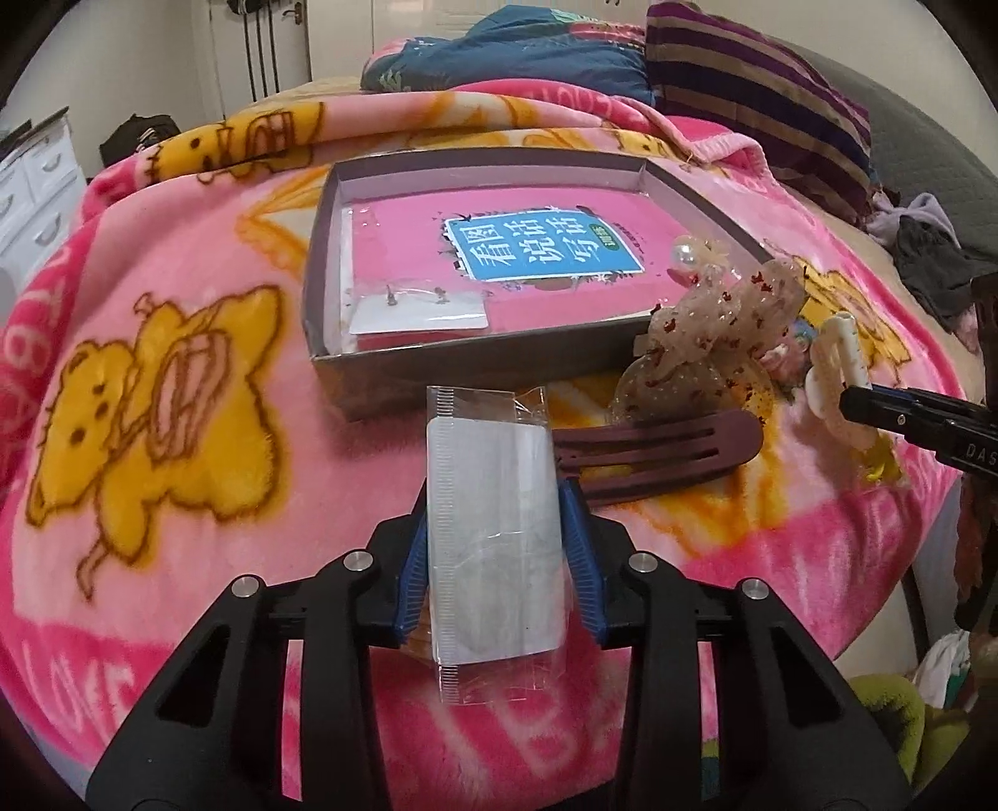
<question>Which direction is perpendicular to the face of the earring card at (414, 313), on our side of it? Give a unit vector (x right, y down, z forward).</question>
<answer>[0.10, -0.65, -0.75]</answer>
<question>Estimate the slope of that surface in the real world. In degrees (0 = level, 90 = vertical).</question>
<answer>6°.</answer>
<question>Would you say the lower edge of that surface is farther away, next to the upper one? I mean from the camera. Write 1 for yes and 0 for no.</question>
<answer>0</answer>
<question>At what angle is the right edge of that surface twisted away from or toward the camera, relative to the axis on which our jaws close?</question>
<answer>5° away.</answer>
